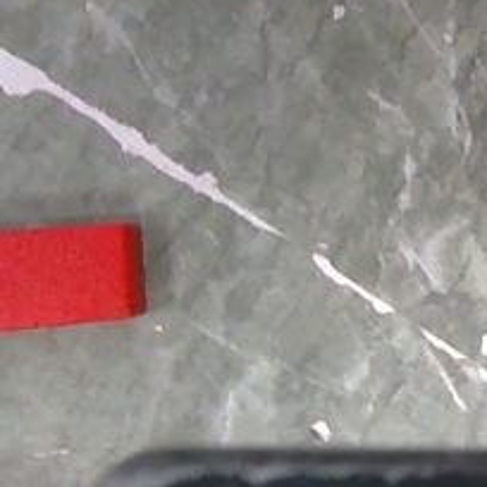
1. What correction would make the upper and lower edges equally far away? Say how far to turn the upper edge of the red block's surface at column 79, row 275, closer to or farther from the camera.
turn it 4 degrees farther from the camera
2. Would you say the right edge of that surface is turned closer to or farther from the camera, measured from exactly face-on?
closer
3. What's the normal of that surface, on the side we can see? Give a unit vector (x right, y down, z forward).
x=-0.15, y=0.05, z=-0.99
